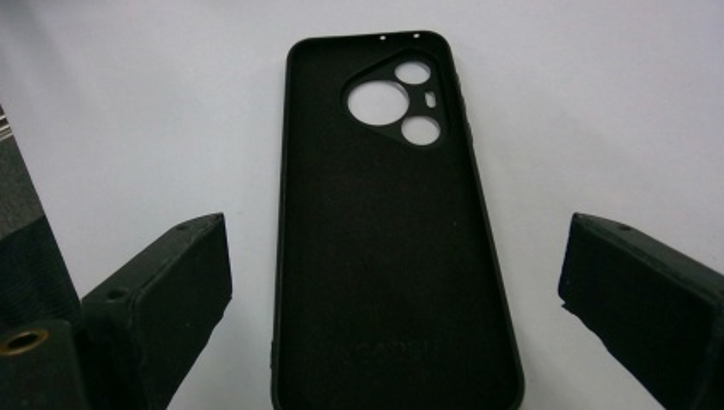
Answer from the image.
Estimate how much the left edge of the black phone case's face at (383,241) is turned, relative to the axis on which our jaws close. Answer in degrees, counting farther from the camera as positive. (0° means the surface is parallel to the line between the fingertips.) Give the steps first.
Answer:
Normal (right, down, forward): x=-0.02, y=-0.45, z=-0.89
Line between the fingertips: x=1.00, y=0.01, z=0.01
Result: 2
